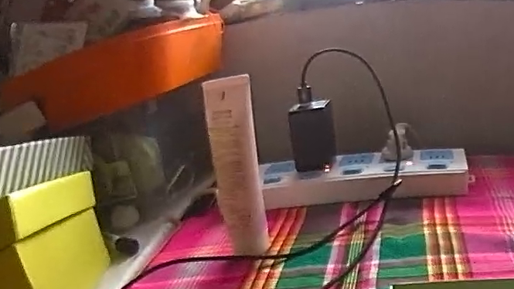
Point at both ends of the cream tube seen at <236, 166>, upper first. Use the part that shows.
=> <226, 76> and <252, 256>
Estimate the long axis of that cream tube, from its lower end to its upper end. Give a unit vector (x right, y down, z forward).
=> [-0.16, -0.98, -0.16]
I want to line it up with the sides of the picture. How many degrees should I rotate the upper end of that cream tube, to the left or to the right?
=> Turn it to the right by 8 deg
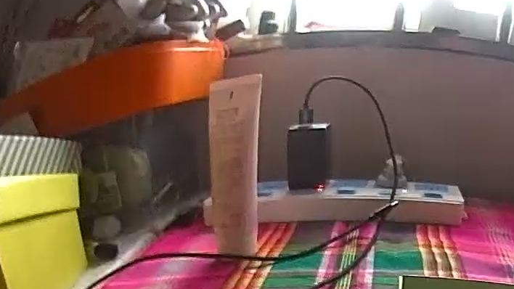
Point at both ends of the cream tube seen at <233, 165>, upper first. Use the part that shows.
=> <239, 75> and <234, 256>
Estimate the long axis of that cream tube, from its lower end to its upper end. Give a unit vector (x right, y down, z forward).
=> [-0.01, -1.00, -0.04]
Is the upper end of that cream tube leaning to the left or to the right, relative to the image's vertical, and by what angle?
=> To the right by 2 deg
